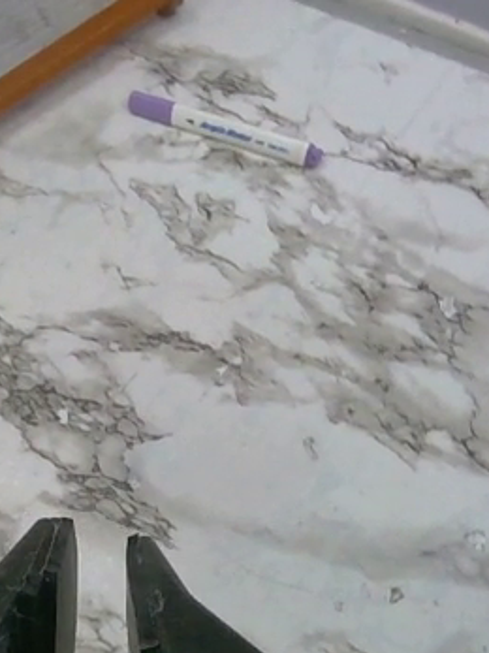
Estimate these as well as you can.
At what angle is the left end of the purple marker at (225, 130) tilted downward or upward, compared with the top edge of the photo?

Upward by 17°.

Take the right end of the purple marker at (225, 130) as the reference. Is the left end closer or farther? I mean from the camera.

Farther.

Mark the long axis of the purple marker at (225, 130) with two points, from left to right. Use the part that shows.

(127, 101) and (322, 160)

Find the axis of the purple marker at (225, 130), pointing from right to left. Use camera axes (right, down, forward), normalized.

(-0.90, -0.36, 0.23)

